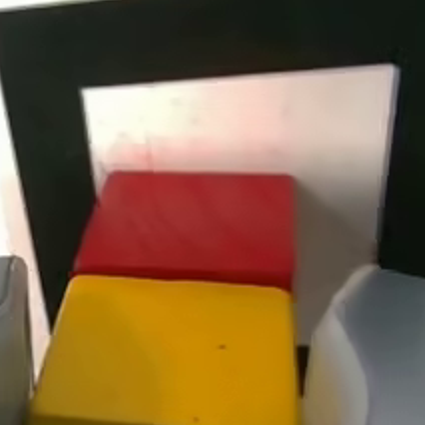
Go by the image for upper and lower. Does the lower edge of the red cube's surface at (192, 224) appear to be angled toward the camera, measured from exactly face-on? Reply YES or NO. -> YES
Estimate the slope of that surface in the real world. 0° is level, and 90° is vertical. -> 87 deg
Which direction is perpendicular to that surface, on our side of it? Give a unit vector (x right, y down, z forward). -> [0.04, -0.89, -0.46]
